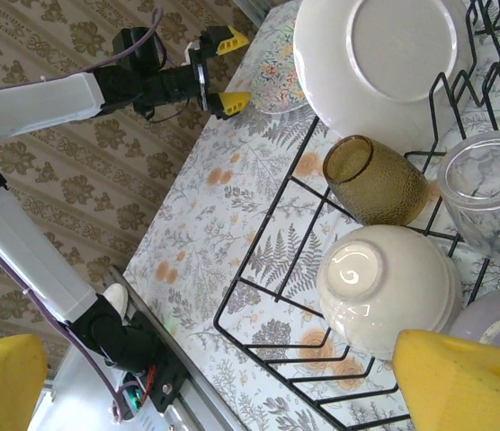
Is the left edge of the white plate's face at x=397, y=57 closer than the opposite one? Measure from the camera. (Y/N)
Y
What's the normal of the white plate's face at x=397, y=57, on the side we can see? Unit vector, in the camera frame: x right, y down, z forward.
[0.21, 0.03, -0.98]
